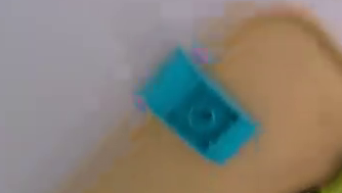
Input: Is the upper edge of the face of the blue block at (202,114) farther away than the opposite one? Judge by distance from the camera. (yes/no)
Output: no
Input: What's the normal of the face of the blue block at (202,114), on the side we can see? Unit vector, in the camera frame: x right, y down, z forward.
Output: [-0.14, 0.27, -0.95]
